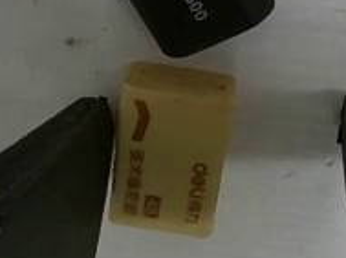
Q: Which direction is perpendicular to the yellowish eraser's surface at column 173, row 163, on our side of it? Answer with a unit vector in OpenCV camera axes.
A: (-0.11, 0.46, -0.88)
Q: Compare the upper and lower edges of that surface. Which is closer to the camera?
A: Upper.
